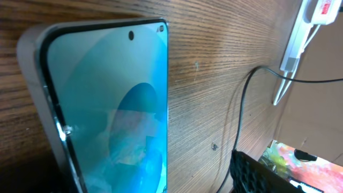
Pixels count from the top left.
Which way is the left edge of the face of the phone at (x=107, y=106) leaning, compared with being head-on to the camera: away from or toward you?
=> Toward
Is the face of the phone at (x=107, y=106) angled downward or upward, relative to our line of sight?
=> Down
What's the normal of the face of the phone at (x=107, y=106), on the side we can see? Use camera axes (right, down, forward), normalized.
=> x=0.82, y=0.23, z=-0.52
